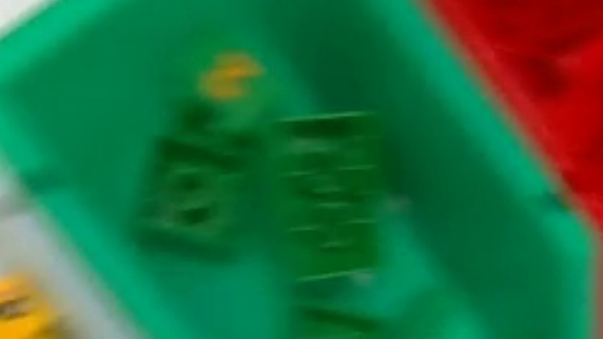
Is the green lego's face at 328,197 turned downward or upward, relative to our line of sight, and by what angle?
up by 7 degrees
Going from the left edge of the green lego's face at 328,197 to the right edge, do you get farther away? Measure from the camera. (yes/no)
yes
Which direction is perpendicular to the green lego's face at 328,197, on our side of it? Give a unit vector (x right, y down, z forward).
[0.31, -0.14, -0.94]
